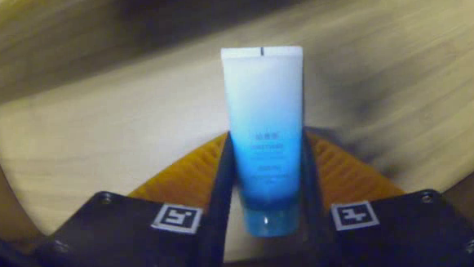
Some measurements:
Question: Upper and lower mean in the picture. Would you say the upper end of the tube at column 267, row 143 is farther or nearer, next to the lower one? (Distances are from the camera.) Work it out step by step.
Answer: Ends: upper column 263, row 46; lower column 272, row 237
Axis, lower to upper (right, down, forward): x=-0.06, y=-0.93, z=-0.37
Result: nearer

